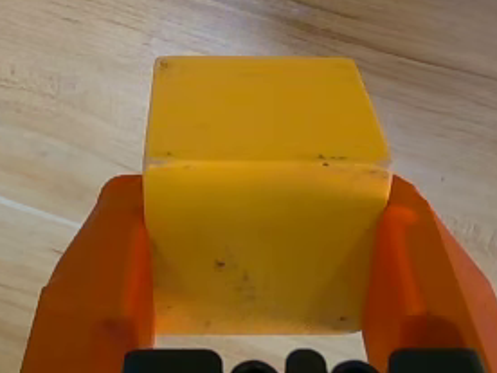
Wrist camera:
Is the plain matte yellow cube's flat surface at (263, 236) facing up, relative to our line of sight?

No

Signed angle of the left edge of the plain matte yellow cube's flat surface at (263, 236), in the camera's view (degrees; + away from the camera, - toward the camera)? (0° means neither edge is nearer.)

-4

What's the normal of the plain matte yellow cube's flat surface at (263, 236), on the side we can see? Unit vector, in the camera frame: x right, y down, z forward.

(0.03, 0.57, -0.82)

